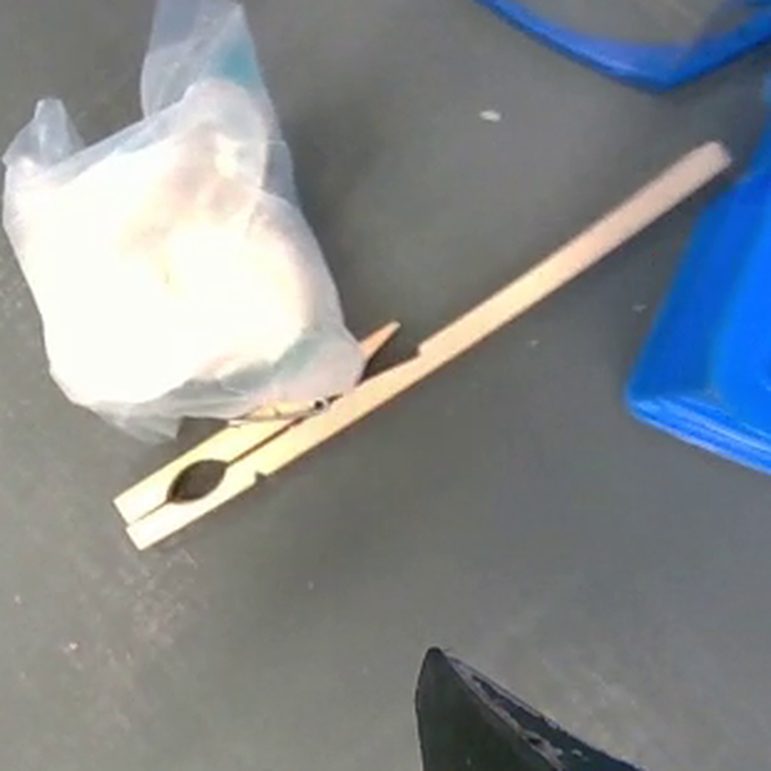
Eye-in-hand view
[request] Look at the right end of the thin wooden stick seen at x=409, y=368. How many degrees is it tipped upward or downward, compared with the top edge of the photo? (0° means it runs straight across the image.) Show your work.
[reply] Ends: right x=730, y=157; left x=137, y=547
Result: Up by 33°.
